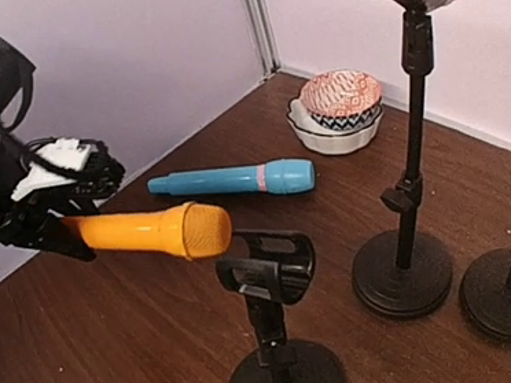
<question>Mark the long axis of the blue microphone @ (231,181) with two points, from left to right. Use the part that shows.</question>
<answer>(148,186) and (314,175)</answer>
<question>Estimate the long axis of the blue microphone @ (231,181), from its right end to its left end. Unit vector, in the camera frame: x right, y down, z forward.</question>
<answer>(-0.95, 0.05, 0.30)</answer>
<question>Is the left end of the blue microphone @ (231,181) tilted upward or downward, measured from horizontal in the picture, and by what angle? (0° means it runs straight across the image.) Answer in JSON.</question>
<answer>{"direction": "down", "degrees": 4}</answer>
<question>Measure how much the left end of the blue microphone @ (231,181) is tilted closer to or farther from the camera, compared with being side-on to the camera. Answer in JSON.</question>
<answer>{"direction": "farther", "degrees": 21}</answer>
